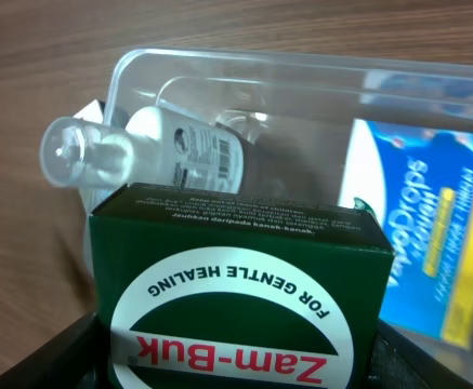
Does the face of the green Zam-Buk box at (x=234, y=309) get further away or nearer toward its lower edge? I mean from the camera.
Further away
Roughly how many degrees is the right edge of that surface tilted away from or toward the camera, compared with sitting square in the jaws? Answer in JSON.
{"direction": "toward", "degrees": 3}
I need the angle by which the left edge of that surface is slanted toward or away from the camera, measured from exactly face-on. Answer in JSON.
{"direction": "away", "degrees": 5}
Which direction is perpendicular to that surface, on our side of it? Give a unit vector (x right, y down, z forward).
(-0.06, 0.28, -0.96)
